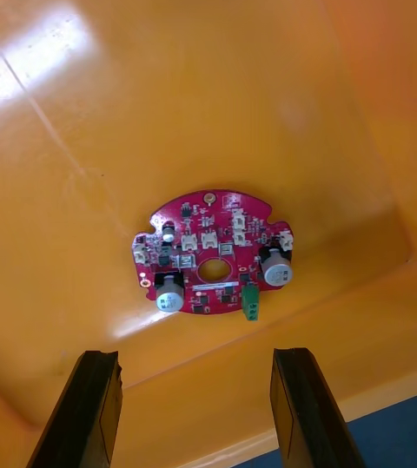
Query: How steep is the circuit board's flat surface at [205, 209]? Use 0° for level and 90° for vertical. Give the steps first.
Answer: Normal (right, down, forward): x=0.06, y=0.57, z=-0.82
Up: x=0.04, y=0.44, z=-0.90
Result: 9 degrees
